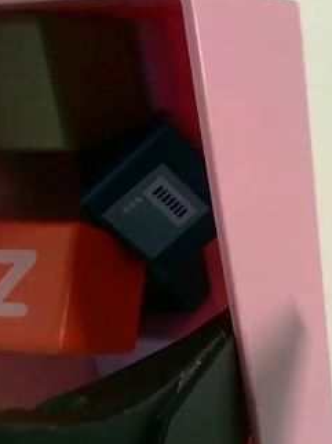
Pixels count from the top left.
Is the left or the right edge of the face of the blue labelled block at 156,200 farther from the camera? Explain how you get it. Normal (right, down, forward): (0.30, 0.07, -0.95)
Result: the right edge
